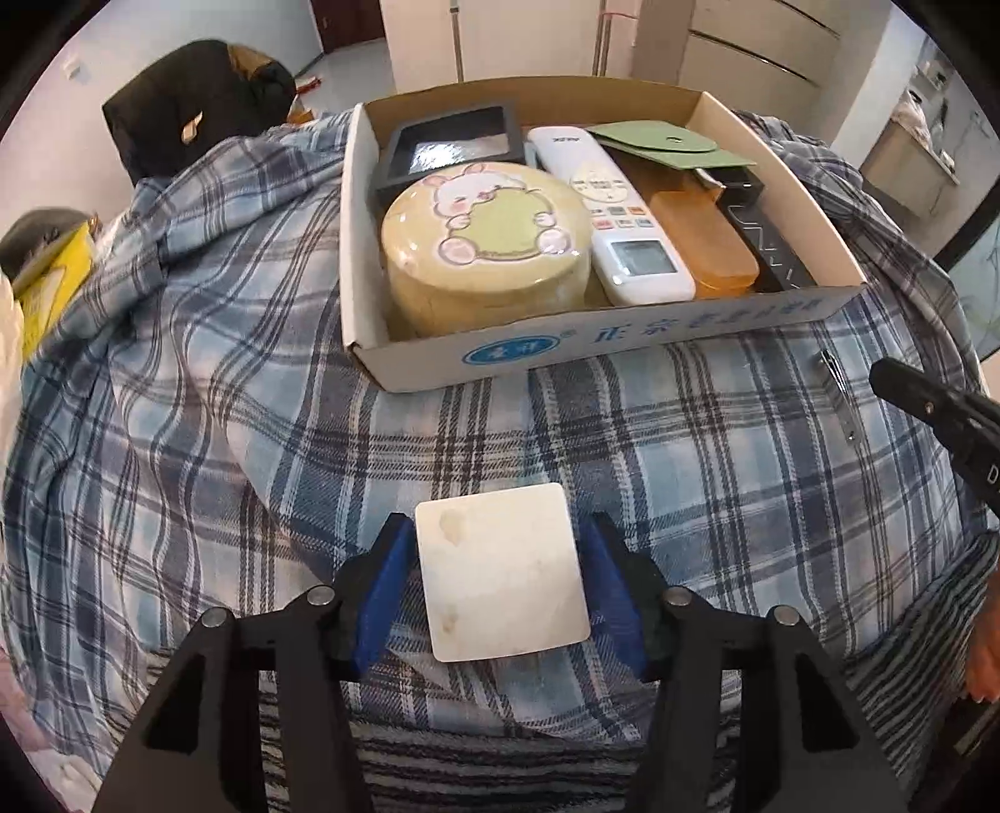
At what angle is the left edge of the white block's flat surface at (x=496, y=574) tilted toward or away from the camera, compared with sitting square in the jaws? 2 degrees away.
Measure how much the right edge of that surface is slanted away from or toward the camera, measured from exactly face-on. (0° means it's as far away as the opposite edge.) 2 degrees toward.
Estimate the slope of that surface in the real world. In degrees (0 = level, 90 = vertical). 2 degrees.
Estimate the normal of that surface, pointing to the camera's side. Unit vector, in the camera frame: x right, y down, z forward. (-0.02, -0.34, -0.94)
